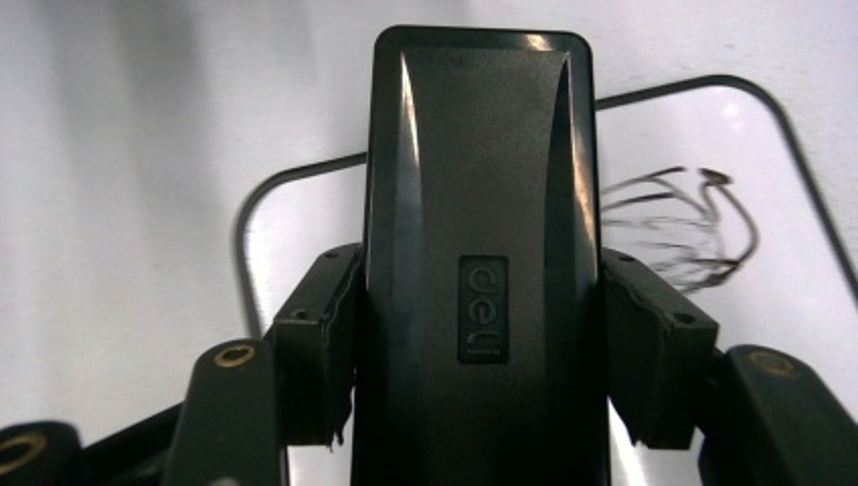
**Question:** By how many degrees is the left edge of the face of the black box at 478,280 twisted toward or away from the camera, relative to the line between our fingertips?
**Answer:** 1 deg away

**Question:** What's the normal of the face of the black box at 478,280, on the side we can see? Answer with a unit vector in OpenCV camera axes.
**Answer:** (0.00, -0.14, -0.99)

